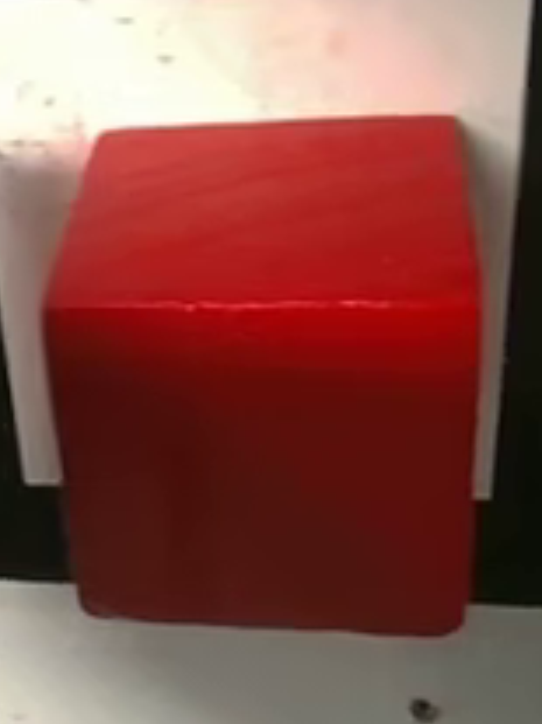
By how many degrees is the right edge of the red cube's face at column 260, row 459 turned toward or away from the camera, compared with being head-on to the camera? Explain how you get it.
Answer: Normal (right, down, forward): (-0.07, 0.45, -0.89)
Result: 5° toward the camera.
